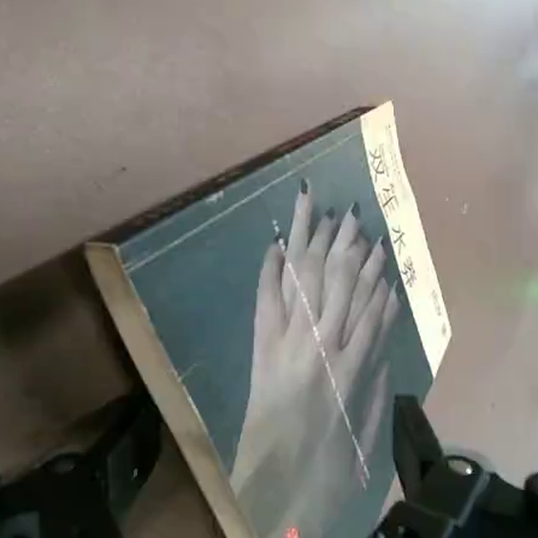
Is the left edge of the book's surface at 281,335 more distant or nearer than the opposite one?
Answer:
Nearer
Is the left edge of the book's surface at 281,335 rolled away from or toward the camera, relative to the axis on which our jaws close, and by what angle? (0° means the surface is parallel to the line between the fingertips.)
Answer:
58° toward
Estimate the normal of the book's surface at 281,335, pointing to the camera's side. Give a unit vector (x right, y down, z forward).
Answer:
(0.79, -0.10, -0.60)
